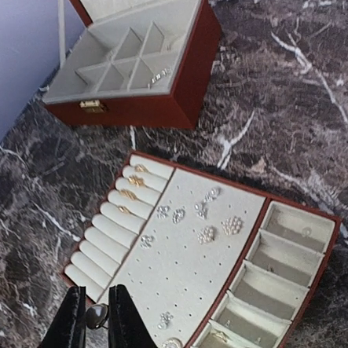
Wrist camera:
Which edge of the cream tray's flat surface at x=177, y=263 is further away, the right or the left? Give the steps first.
Normal (right, down, forward): x=-0.41, y=-0.43, z=-0.81
Result: Left

